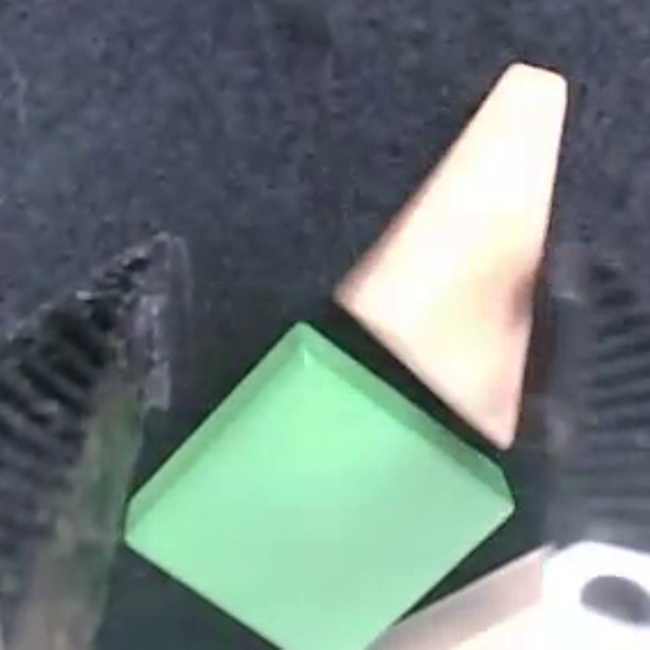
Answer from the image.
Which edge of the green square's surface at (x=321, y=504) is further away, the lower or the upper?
Lower.
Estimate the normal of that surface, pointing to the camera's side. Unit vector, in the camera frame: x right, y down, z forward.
[-0.09, 0.48, -0.87]
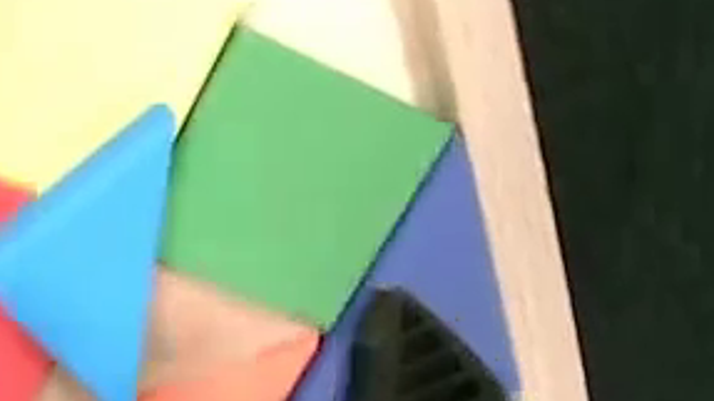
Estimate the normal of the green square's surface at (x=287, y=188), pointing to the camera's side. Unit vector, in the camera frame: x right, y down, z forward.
[0.39, 0.32, -0.86]
